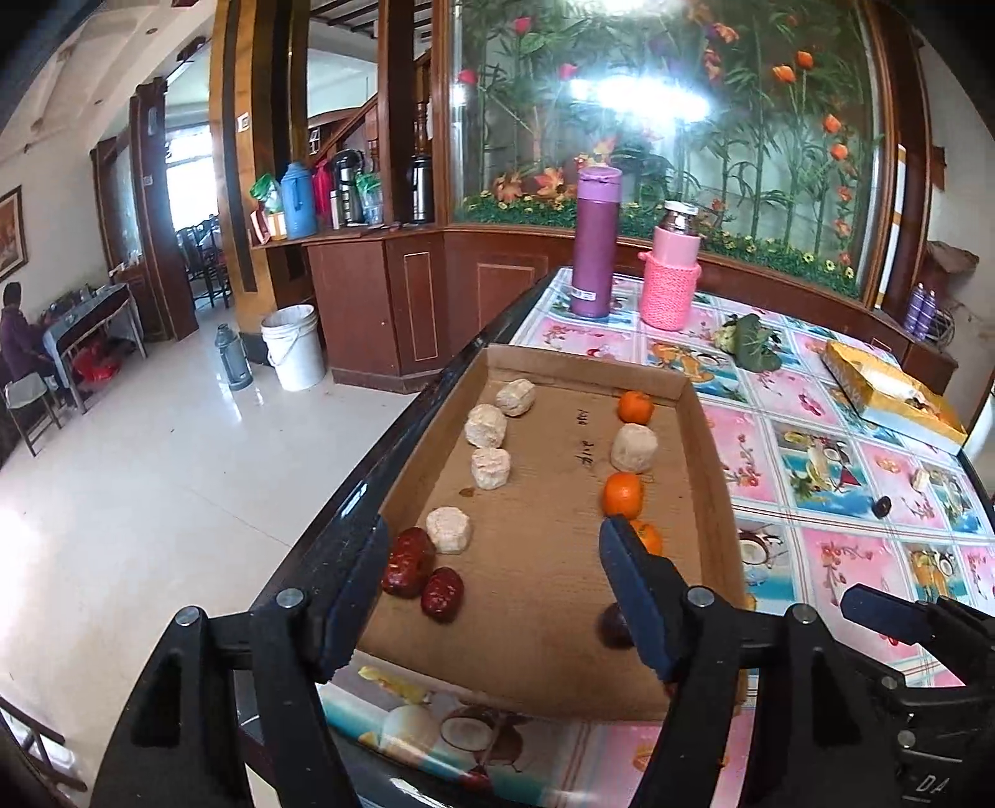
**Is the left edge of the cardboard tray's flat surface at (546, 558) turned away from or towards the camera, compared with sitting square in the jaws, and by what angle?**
1° away.

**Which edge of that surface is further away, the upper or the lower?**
Upper.

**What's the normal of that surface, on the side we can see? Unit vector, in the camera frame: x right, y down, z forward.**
(0.01, -0.81, -0.58)

